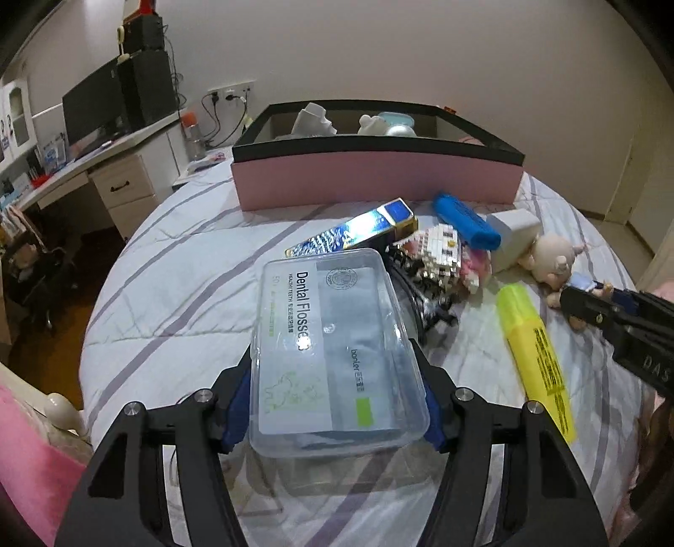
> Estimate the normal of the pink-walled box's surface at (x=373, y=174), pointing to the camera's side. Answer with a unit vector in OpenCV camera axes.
(0.09, 0.67, -0.73)
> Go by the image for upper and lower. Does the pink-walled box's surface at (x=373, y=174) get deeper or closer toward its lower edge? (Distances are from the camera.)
deeper
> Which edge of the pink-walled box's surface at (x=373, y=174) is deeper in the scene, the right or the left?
right
